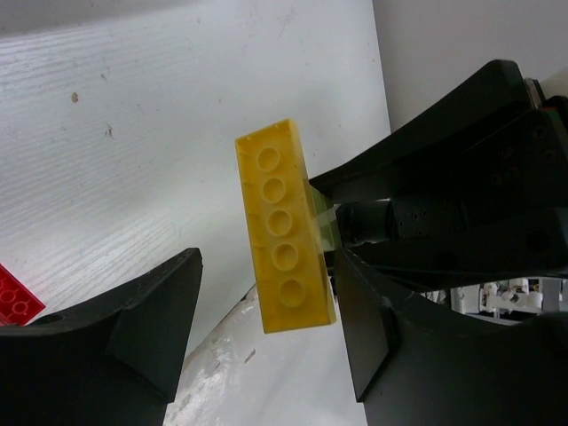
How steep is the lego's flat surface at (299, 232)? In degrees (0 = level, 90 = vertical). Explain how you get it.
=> Normal (right, down, forward): (-0.39, -0.18, -0.90)
Up: (0.82, 0.01, -0.58)
Result: 79 degrees
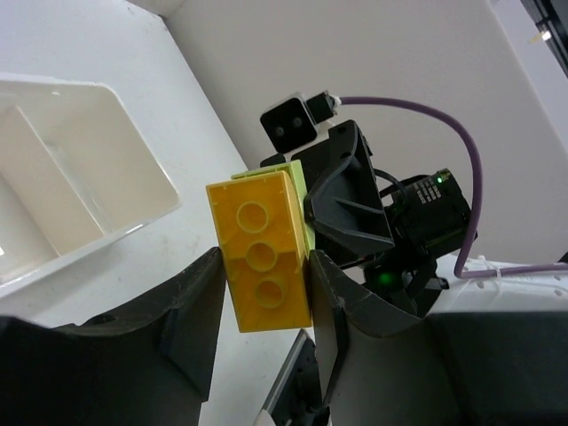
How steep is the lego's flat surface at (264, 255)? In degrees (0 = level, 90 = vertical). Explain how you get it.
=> Normal (right, down, forward): (-0.13, 0.08, -0.99)
Up: (0.81, -0.45, -0.37)
Result: 77 degrees
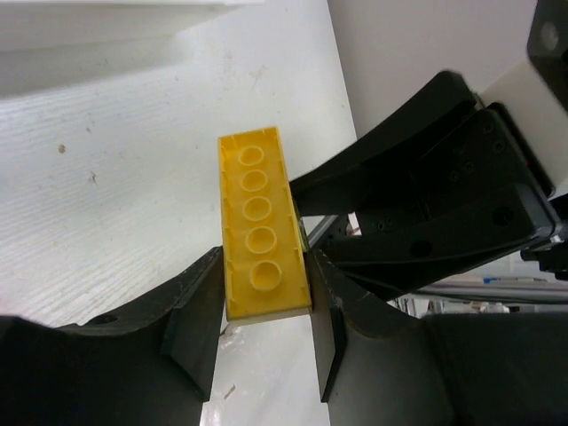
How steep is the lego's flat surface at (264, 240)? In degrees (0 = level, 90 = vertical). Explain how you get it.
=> Normal (right, down, forward): (-0.12, -0.56, -0.82)
Up: (0.84, -0.08, -0.54)
Result: 68 degrees
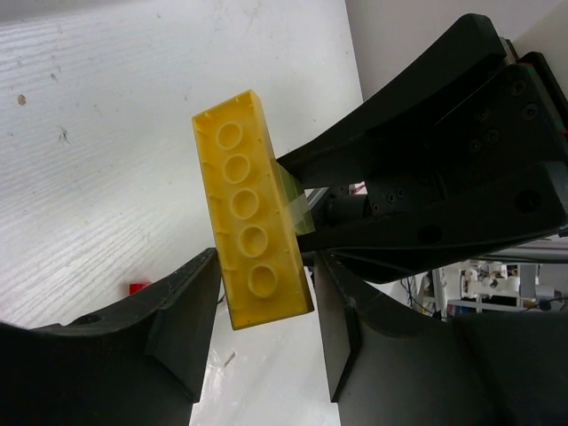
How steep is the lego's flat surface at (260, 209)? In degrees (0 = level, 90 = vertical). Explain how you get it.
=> Normal (right, down, forward): (-0.28, -0.16, -0.95)
Up: (0.84, -0.01, -0.54)
Result: 74 degrees
